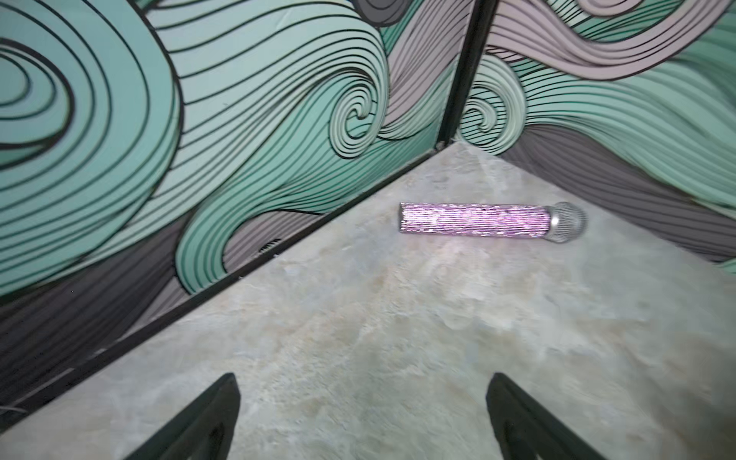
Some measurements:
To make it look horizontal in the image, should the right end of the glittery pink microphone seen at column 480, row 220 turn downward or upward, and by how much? turn it up by 3 degrees
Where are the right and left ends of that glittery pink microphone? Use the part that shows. column 586, row 226 and column 399, row 216
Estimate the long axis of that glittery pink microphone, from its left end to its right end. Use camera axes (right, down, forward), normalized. (1.00, 0.05, 0.02)
